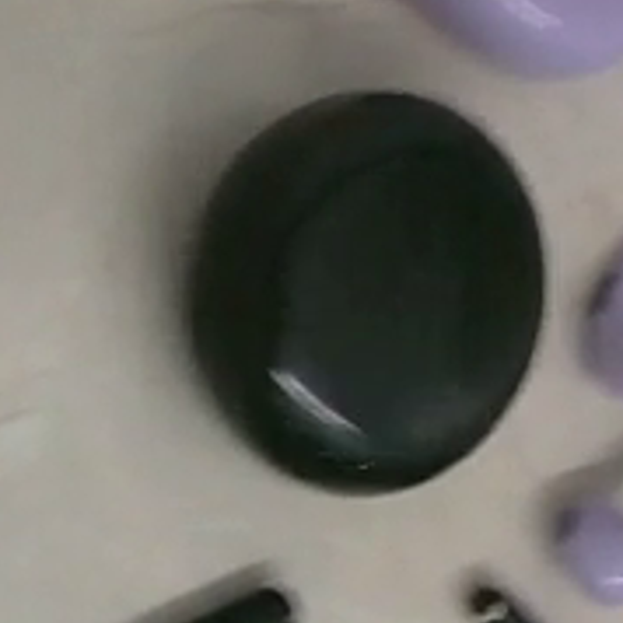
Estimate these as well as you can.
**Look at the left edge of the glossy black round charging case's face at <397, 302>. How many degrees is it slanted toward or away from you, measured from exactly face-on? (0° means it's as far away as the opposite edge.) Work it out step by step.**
Normal (right, down, forward): [0.55, 0.08, -0.83]
Result: 37 degrees toward.

